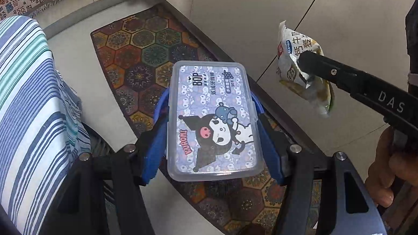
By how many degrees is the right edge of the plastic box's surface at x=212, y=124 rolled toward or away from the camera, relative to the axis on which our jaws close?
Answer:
away from the camera by 6°
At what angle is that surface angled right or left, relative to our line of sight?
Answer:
right by 7°
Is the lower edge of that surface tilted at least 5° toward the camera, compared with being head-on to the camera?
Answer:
yep
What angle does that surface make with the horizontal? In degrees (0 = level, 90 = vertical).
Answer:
6°
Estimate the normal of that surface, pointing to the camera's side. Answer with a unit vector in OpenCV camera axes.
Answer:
x=0.10, y=-0.32, z=-0.94
